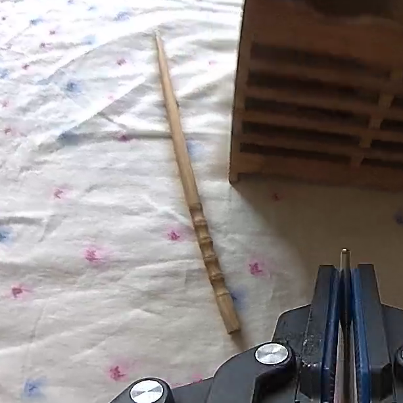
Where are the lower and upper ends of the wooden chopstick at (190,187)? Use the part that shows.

(237,337) and (158,34)

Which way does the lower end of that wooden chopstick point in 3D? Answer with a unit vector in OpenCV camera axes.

(0.23, 0.82, -0.53)

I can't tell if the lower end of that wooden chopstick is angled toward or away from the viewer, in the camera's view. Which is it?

toward

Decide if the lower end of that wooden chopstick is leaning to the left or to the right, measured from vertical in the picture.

right

